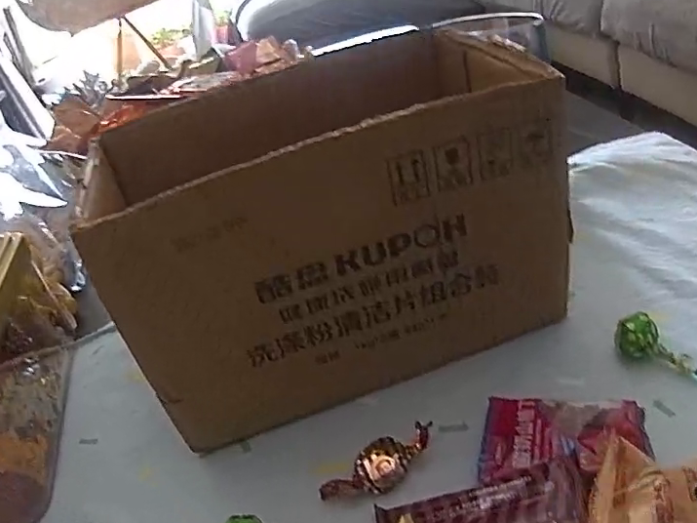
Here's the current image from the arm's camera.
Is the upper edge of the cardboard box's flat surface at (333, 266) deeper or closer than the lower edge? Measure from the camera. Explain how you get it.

Normal (right, down, forward): [0.26, 0.50, -0.82]
Result: Closer

